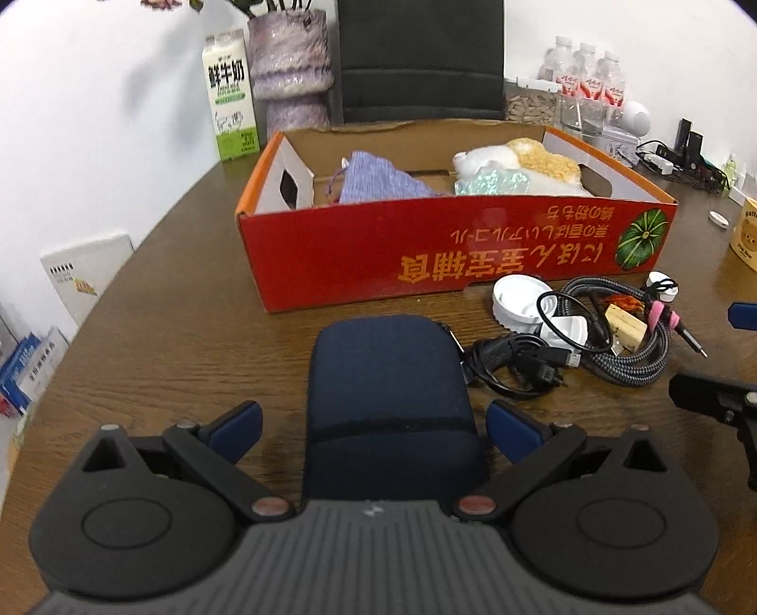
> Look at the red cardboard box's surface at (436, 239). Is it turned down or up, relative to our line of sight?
down
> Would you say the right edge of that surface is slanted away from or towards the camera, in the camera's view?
away
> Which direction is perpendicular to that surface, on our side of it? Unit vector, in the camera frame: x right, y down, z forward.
(0.14, 0.69, -0.71)
